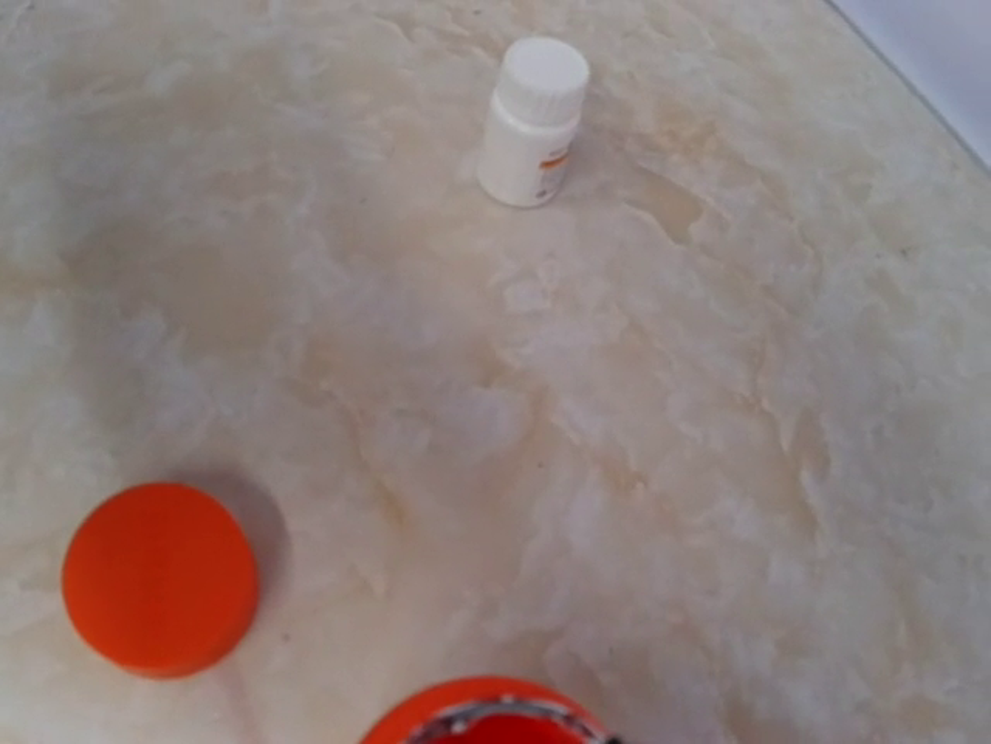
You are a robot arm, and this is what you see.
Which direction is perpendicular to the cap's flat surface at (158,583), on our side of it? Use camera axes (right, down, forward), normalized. (0.17, -0.47, -0.87)
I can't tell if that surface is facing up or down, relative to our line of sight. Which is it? up
